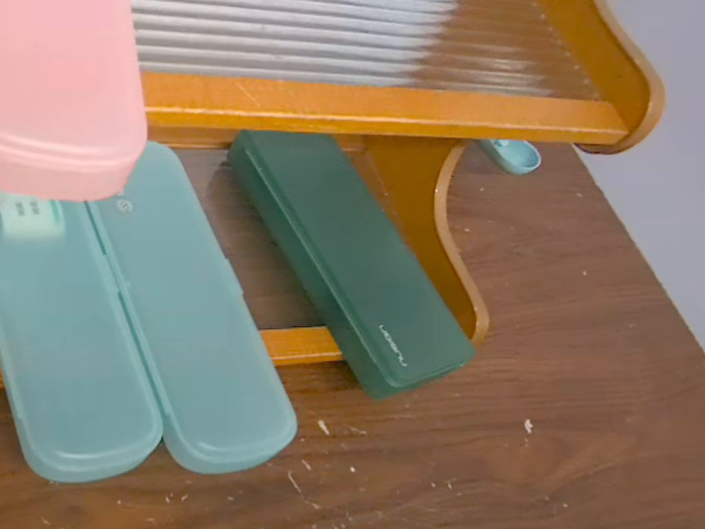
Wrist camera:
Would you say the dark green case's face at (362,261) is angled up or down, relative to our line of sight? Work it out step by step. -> Normal (right, down, forward): [0.55, -0.55, -0.62]
Result: up
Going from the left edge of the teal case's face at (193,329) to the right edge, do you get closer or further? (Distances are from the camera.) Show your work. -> Normal (right, down, forward): [0.55, -0.57, -0.61]
Result: further
